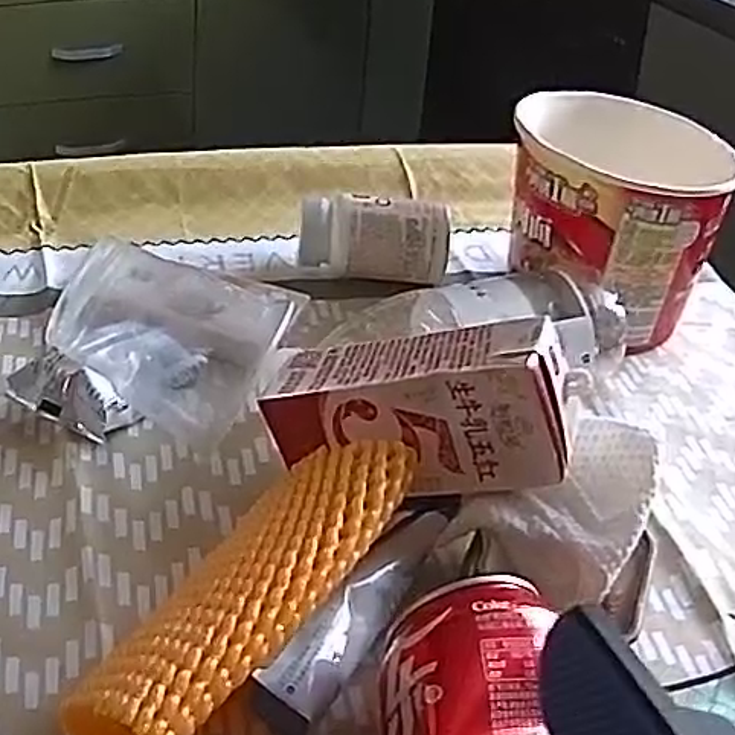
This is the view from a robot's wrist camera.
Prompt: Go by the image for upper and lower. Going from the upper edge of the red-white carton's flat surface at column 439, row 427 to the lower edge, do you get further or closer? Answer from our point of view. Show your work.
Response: Normal (right, down, forward): (-0.31, 0.51, -0.80)
Result: further

